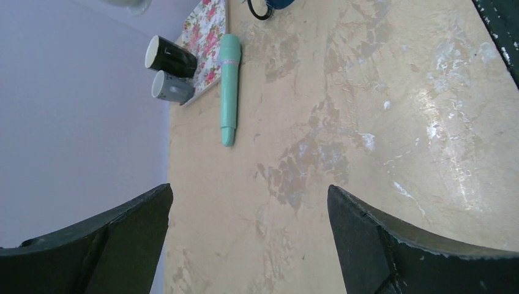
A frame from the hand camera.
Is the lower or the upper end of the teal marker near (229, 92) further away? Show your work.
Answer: Ends: upper (231, 33); lower (227, 146)
Axis, lower to upper (right, down, forward): [0.01, -0.98, 0.18]
Result: the upper end
